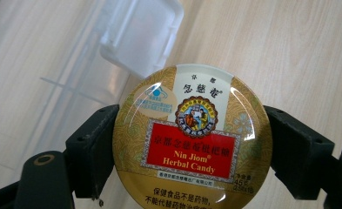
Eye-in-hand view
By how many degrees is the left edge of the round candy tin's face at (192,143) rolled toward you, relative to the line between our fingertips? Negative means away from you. -2
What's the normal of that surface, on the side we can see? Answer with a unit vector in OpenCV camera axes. x=-0.04, y=-0.07, z=-1.00
